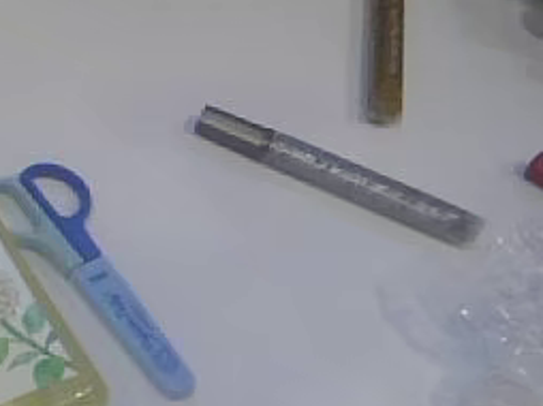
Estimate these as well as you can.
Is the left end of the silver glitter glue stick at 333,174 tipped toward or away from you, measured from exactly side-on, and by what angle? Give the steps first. Ends: left 199,118; right 477,235
Axis, right to left (right, down, forward): [-0.90, -0.43, -0.10]
Result: Toward me by 8°.
